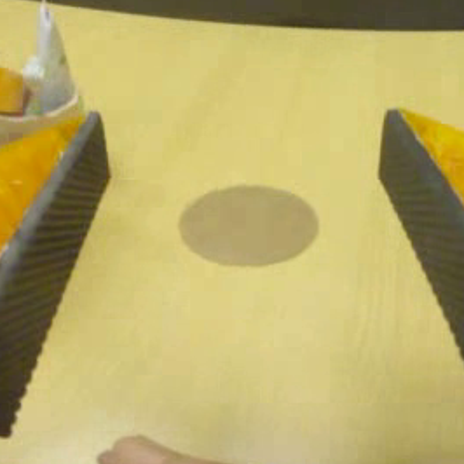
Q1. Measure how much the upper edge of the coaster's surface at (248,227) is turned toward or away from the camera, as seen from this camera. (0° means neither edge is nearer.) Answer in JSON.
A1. {"direction": "away", "degrees": 40}

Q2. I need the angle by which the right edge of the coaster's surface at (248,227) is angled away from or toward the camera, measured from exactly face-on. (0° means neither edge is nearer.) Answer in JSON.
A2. {"direction": "toward", "degrees": 3}

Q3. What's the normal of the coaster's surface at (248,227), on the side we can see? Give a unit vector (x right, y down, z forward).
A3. (-0.05, -0.64, -0.77)

